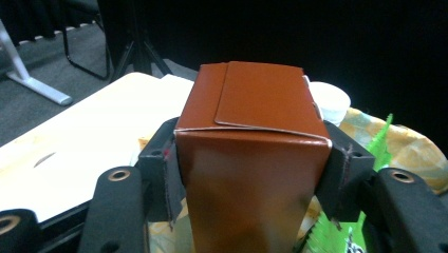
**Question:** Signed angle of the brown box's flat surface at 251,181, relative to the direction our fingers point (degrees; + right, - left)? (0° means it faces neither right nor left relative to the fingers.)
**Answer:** -3

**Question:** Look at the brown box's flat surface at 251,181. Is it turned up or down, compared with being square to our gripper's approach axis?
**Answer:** Down.

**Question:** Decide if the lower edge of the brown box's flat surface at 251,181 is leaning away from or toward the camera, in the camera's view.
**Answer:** Away.

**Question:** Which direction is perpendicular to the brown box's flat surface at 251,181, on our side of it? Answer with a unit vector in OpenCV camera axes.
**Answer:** (-0.06, 0.50, -0.87)

